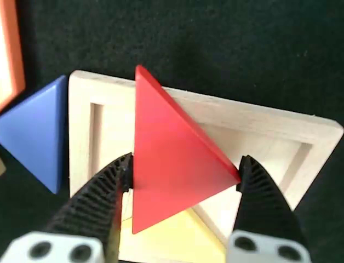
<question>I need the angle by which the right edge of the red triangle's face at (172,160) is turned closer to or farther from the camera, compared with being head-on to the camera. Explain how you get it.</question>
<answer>Normal (right, down, forward): x=-0.13, y=0.42, z=-0.90
Result: 9 degrees closer</answer>
